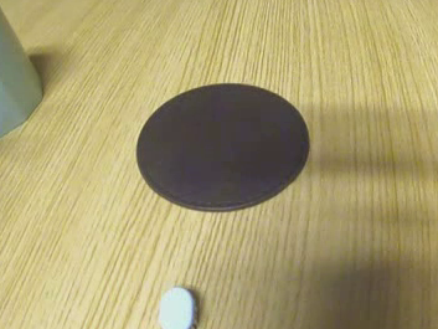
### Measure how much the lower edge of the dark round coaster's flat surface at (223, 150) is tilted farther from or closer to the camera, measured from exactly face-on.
39 deg closer

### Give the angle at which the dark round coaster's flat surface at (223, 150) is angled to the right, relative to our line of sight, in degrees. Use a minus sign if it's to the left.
-7

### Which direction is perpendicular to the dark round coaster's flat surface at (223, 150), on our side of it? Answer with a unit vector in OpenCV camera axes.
[-0.11, -0.60, -0.79]

